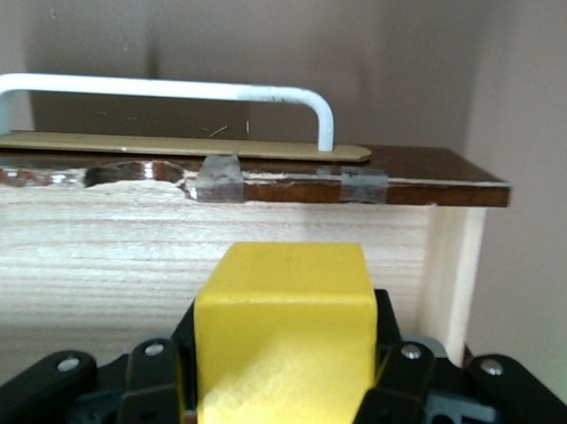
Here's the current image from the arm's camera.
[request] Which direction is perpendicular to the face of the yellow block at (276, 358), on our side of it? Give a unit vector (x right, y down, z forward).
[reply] [-0.03, 0.20, -0.98]
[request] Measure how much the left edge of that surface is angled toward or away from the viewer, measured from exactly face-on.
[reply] Away by 3°.
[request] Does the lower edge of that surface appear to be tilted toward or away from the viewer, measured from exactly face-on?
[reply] Away.
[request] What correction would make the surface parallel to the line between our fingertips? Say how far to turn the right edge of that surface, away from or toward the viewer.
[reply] Turn it toward the viewer by 3°.
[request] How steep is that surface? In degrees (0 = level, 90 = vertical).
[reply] 12°.
